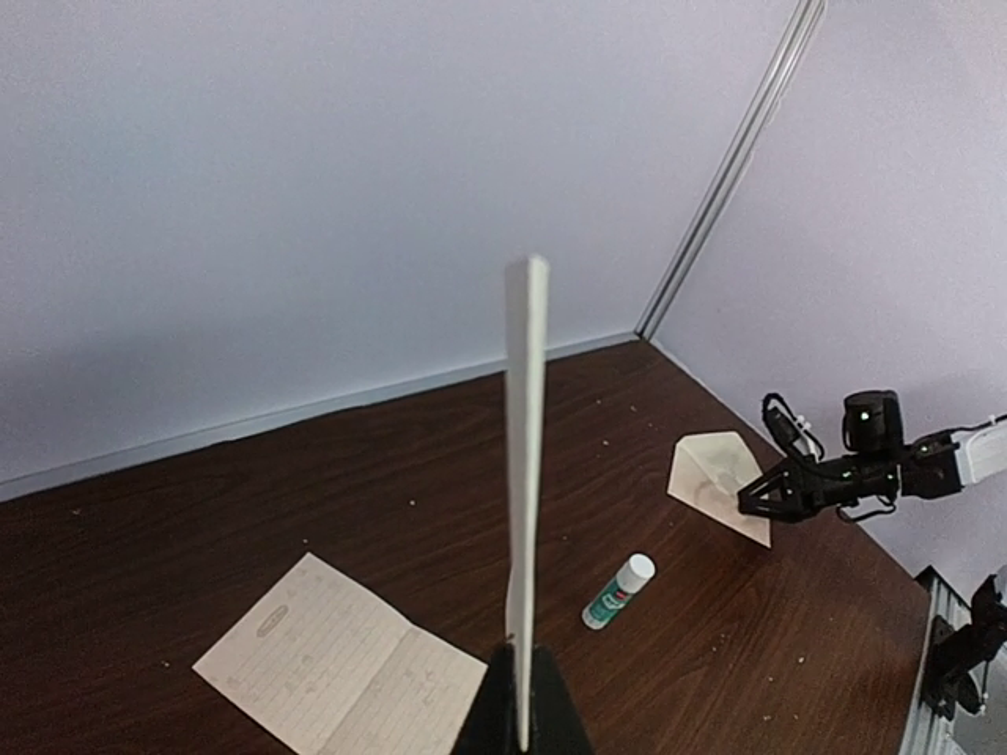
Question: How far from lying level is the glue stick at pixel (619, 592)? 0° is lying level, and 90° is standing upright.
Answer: 88°.

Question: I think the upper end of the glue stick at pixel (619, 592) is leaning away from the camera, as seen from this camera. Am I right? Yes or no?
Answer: No.

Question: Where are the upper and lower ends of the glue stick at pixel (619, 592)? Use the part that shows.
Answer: (649, 558) and (587, 625)

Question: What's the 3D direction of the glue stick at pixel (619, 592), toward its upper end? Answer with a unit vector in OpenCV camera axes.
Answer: [0.34, -0.78, -0.52]

